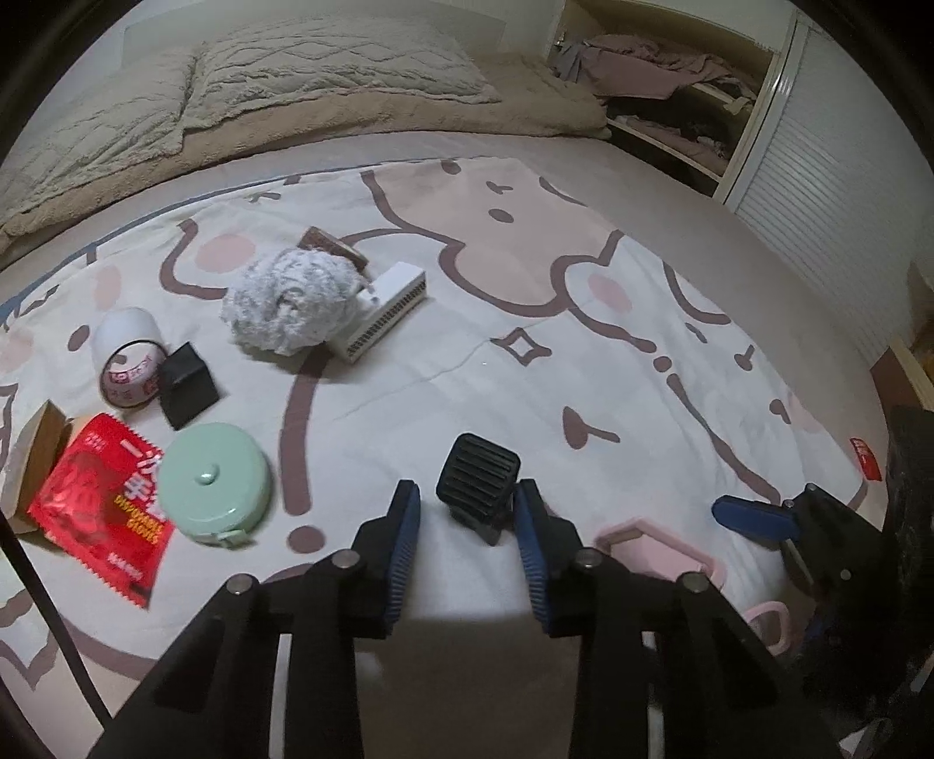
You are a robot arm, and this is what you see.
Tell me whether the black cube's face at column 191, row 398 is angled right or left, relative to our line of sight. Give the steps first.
Normal (right, down, forward): [0.89, 0.32, -0.33]
Result: right
